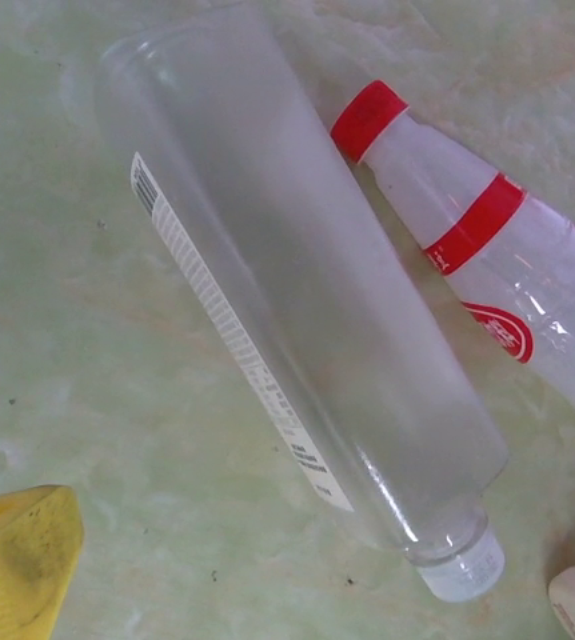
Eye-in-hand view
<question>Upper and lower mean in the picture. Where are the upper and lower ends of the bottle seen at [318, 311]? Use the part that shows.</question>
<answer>[152, 22] and [480, 594]</answer>
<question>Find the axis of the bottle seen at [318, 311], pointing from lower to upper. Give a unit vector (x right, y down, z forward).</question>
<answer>[-0.50, -0.87, -0.02]</answer>
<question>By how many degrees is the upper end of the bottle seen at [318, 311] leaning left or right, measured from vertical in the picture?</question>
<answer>Left by 30°.</answer>
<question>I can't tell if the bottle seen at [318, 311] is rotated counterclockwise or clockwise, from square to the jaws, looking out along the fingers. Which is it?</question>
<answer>Counterclockwise.</answer>
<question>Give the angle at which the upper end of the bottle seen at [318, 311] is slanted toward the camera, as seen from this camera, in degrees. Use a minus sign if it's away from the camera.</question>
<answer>3</answer>
